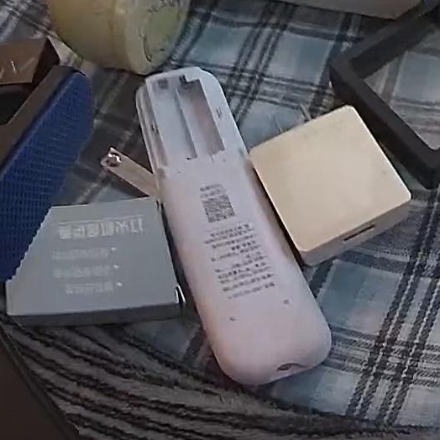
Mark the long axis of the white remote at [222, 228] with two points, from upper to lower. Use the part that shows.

[172, 71] and [284, 377]

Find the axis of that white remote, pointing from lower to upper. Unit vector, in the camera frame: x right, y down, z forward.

[-0.27, -0.85, 0.45]

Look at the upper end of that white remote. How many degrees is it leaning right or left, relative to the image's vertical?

20° left.

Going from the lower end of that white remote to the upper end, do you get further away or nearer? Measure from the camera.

Further away.

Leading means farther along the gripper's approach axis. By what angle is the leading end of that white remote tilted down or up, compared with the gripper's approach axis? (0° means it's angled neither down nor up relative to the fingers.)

17° up.

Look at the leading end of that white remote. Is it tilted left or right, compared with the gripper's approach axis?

Left.

